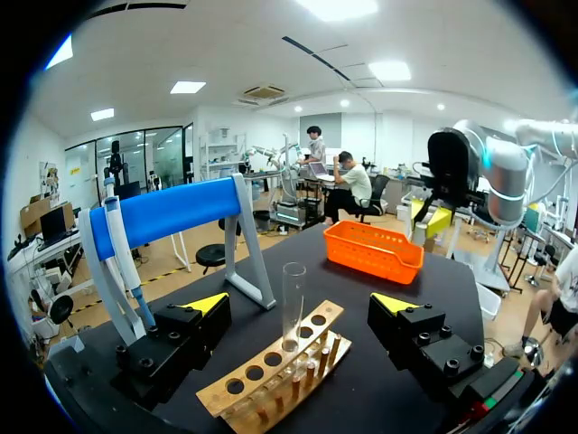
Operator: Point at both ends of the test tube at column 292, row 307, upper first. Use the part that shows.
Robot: column 295, row 262 and column 290, row 351
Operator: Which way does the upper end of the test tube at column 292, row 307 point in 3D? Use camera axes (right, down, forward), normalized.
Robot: (0.04, -0.95, -0.32)
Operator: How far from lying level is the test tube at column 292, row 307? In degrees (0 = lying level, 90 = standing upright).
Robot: 87°.
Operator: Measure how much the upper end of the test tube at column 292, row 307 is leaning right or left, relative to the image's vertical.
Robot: Right by 3°.
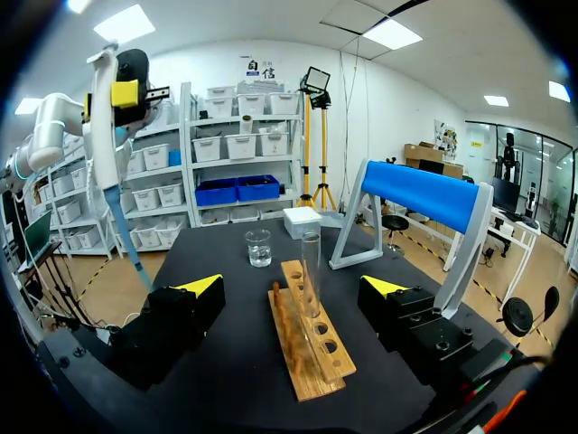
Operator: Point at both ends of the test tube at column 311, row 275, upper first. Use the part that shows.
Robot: column 311, row 232 and column 310, row 316
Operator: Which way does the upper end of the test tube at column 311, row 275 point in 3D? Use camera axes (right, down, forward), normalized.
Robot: (-0.06, -0.90, -0.42)
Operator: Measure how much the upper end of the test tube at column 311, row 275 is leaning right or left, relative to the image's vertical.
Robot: Right by 1°.
